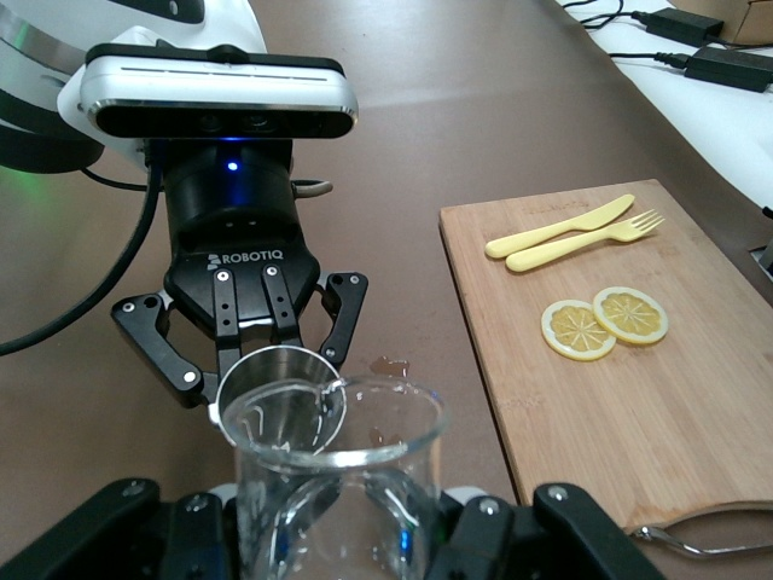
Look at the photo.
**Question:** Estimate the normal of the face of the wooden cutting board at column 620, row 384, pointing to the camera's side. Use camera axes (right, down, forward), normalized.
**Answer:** x=-0.09, y=-0.67, z=-0.73

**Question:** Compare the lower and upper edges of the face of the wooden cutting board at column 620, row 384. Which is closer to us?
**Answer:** Lower

